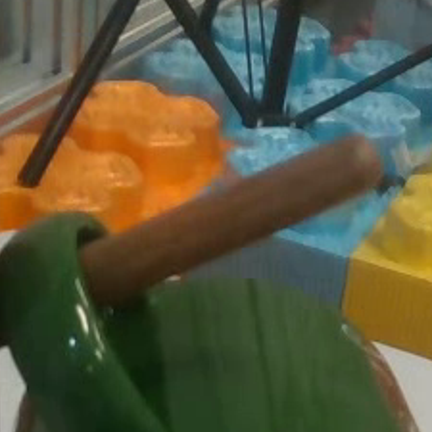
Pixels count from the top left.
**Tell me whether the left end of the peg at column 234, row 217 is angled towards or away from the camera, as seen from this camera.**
Away from the camera

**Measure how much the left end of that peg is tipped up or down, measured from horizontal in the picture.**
25° down

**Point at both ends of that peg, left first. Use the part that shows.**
column 89, row 284 and column 377, row 151

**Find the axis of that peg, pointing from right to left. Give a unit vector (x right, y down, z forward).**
x=-0.86, y=0.41, z=0.31

